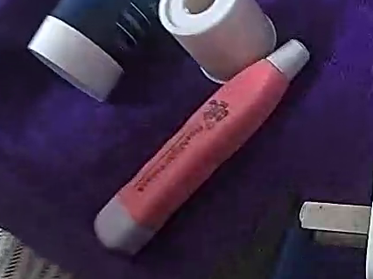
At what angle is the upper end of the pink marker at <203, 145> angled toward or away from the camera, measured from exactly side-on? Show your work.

Ends: upper <303, 44>; lower <107, 248>
Axis, lower to upper (right, down, forward): x=0.70, y=-0.71, z=-0.06
Result: 3° toward the camera.

